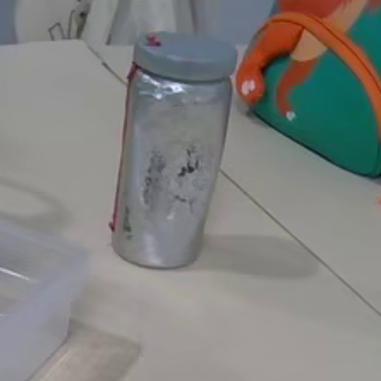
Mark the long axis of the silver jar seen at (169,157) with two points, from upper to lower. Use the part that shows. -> (193,35) and (147,266)
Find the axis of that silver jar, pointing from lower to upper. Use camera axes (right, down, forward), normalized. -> [0.19, -0.92, -0.34]
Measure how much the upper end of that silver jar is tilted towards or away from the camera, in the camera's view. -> Towards by 18 degrees
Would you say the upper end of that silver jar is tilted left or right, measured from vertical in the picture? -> Right
